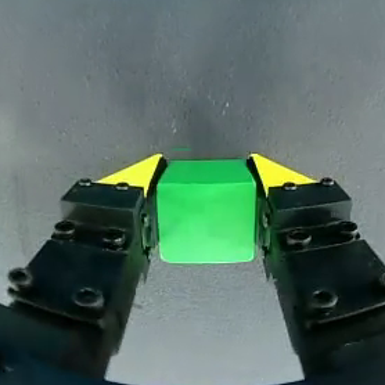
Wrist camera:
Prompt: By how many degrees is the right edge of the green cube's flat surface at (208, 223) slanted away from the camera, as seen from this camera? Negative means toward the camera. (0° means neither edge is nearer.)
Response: 0

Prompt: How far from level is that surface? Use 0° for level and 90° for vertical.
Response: 2 degrees.

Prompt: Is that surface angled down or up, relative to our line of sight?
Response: Down.

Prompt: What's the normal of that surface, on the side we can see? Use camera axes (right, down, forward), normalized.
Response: [-0.05, 0.38, -0.92]

